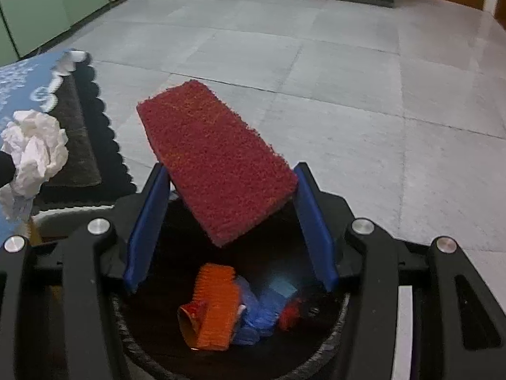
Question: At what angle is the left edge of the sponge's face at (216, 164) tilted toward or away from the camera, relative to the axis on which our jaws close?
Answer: 5 degrees away

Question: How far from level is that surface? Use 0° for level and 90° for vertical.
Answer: 7 degrees

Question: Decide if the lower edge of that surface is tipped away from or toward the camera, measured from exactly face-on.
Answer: toward

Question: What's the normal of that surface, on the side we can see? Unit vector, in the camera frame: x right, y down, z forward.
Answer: x=-0.03, y=-0.46, z=-0.89

